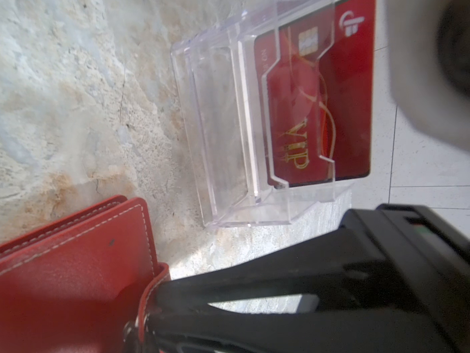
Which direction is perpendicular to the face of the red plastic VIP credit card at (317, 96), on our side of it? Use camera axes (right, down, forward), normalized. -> (-0.02, 0.31, -0.95)
